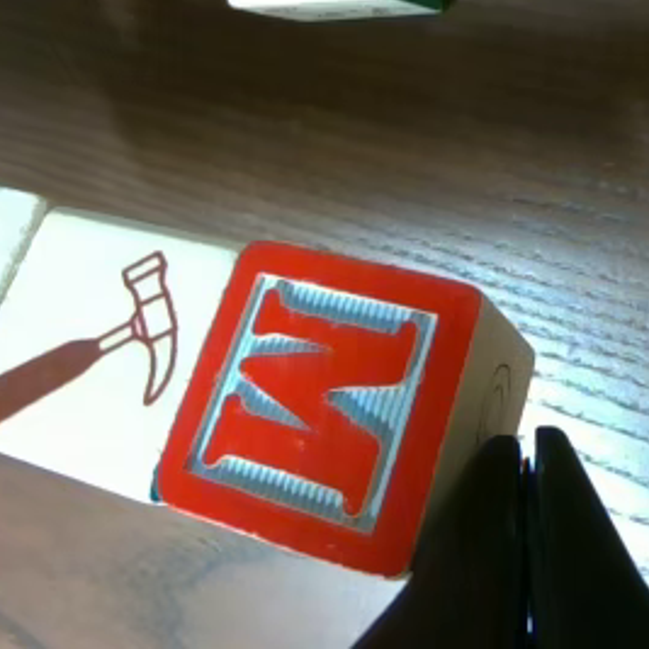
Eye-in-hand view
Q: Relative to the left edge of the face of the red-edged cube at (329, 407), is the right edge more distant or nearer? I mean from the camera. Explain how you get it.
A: Normal (right, down, forward): x=-0.40, y=-0.24, z=-0.88
Result: Nearer.
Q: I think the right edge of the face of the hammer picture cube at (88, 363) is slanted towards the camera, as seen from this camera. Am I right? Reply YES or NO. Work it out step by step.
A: Normal (right, down, forward): x=-0.43, y=-0.23, z=-0.87
Result: YES
